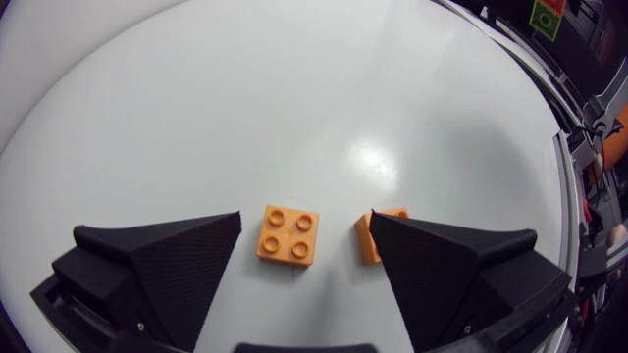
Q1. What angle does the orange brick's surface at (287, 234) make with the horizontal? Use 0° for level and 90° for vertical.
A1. 2°

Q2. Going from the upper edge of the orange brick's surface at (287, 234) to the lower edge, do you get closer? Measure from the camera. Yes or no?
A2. yes

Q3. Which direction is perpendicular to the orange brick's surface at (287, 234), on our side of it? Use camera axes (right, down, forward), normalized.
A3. (0.15, -0.46, -0.88)

